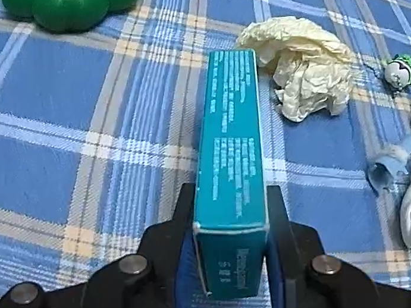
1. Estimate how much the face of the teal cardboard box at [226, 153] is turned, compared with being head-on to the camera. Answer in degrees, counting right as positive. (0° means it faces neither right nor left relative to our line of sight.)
-4
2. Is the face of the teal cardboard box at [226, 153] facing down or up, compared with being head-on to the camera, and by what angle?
up by 42°
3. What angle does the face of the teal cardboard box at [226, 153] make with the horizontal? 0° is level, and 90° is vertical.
20°
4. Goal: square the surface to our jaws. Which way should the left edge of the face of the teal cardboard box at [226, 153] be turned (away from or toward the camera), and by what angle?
turn it toward the camera by 2°
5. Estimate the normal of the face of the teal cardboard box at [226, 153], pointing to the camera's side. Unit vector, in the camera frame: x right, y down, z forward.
(-0.09, -0.67, -0.74)
